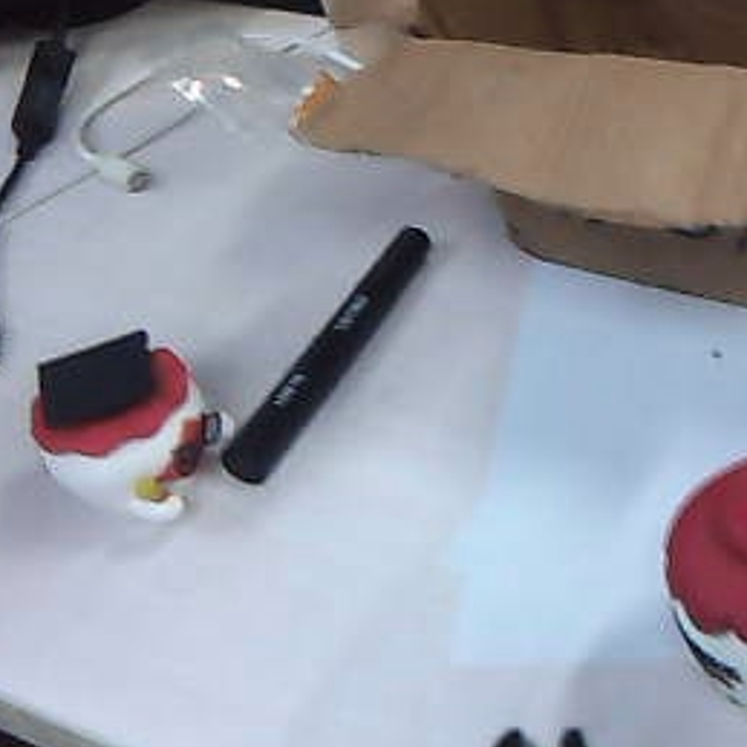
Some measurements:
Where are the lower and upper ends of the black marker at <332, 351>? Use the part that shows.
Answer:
<235, 476> and <423, 231>
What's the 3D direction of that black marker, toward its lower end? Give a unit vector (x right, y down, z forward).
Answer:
[-0.45, 0.65, -0.61]
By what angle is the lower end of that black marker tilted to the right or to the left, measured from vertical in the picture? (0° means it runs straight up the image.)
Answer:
left by 37°
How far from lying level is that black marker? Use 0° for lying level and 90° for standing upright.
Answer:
0°
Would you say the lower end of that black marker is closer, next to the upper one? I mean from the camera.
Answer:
yes
